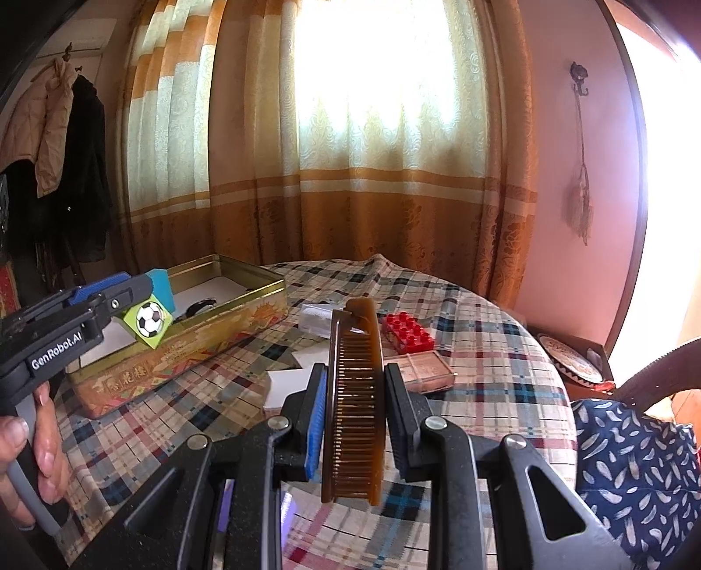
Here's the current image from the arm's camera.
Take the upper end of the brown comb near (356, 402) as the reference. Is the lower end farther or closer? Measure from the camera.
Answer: Closer
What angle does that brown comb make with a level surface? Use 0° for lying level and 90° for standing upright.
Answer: 19°
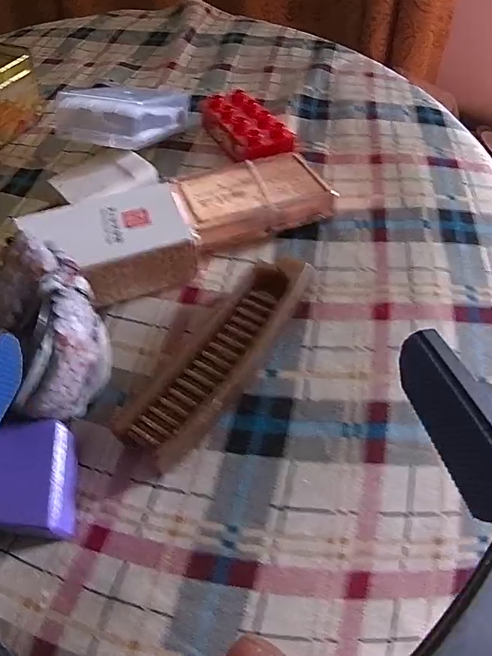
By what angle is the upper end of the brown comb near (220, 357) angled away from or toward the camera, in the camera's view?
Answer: 25° away from the camera
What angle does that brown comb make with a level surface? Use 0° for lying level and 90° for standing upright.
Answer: 0°
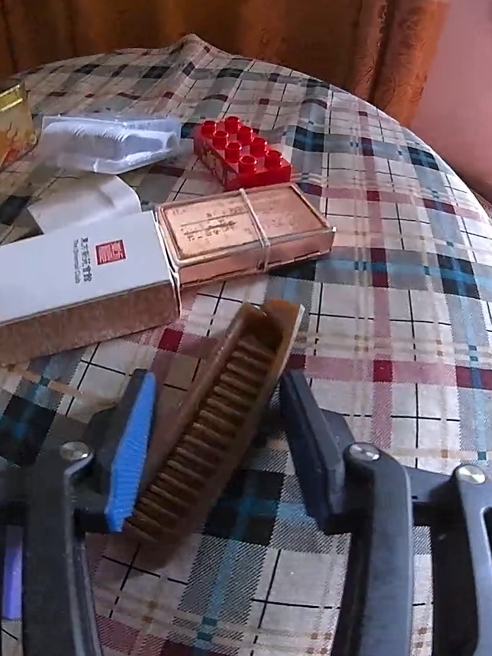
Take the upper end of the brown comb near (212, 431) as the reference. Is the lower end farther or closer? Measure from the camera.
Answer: Closer
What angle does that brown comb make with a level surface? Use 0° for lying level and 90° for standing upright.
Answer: 2°
